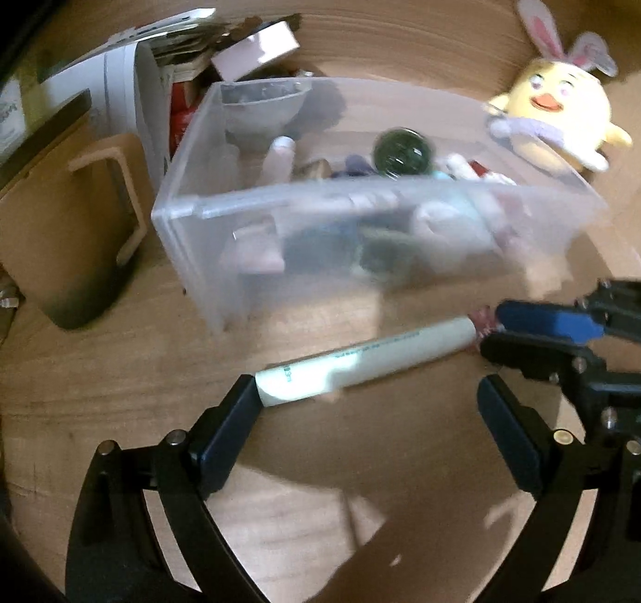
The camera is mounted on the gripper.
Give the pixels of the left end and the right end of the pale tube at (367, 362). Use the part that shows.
(258, 392) and (475, 326)
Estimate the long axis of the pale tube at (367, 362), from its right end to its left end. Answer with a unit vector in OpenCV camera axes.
x=-0.96, y=0.21, z=-0.18
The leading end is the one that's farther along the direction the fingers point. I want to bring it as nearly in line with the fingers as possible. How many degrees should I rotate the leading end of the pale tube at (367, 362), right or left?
Turn it left by 67°
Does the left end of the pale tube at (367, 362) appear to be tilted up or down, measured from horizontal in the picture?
Down
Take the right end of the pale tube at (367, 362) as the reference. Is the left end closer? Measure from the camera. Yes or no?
Yes
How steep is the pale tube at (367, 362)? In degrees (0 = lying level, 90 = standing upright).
1°
